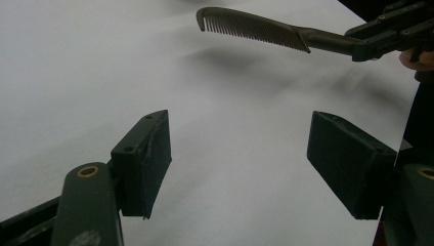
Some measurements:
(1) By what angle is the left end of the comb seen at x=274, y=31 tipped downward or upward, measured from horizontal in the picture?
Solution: 12° up
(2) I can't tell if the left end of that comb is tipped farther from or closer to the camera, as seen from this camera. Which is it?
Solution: closer
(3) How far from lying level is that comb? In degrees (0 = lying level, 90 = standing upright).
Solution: 8°
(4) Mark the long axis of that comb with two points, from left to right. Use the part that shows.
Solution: x=196, y=15 and x=359, y=49
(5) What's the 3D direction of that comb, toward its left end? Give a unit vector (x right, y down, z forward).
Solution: x=-0.98, y=-0.11, z=-0.19
